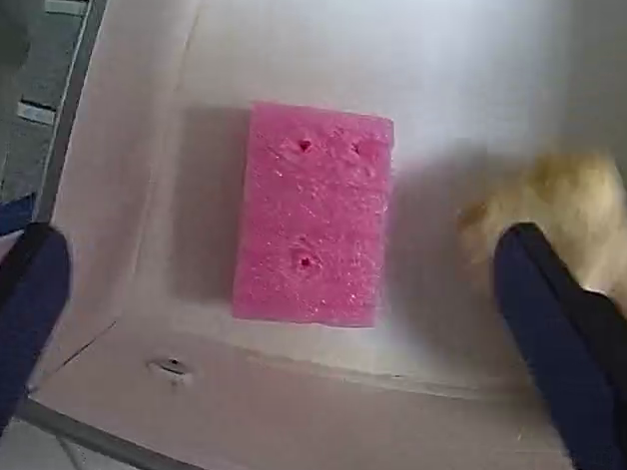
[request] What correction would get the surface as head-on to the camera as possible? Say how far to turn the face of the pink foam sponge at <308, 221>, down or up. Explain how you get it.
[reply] Normal (right, down, forward): [0.14, 0.09, -0.99]
Result: turn it up by 4°
